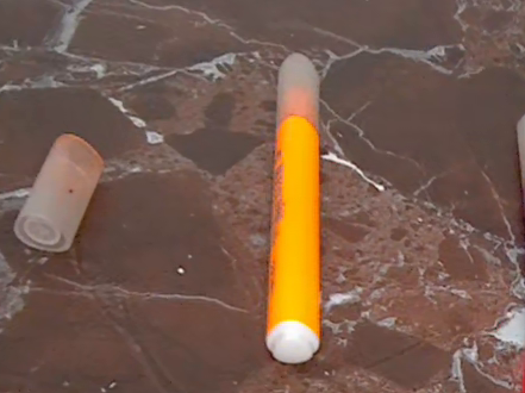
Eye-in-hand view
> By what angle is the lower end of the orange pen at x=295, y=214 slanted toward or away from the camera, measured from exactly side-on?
Toward the camera by 49 degrees.
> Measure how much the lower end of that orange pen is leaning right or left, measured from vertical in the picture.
Left by 1 degree.
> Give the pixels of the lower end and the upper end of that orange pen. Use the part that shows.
x=293, y=363 and x=298, y=54
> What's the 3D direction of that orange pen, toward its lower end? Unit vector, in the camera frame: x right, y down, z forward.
[-0.06, 0.67, -0.74]
